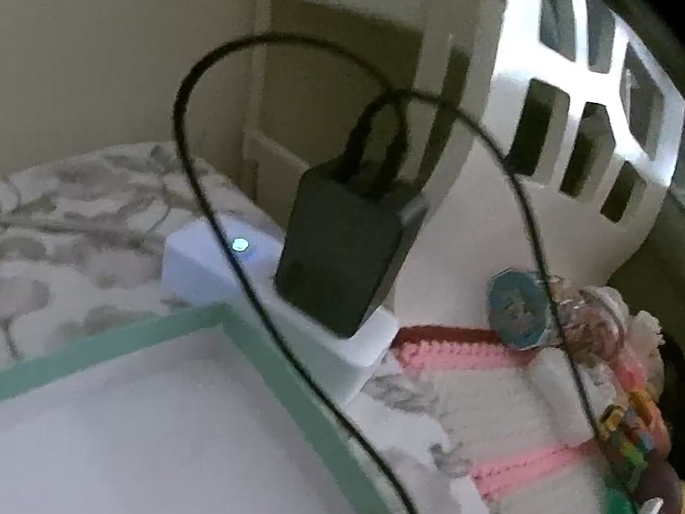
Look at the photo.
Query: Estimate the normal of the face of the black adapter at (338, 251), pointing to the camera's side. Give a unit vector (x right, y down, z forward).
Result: x=-0.41, y=0.38, z=-0.83
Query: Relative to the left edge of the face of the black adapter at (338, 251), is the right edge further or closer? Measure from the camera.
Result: Closer.
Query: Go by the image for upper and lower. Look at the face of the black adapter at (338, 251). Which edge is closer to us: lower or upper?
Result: Upper.
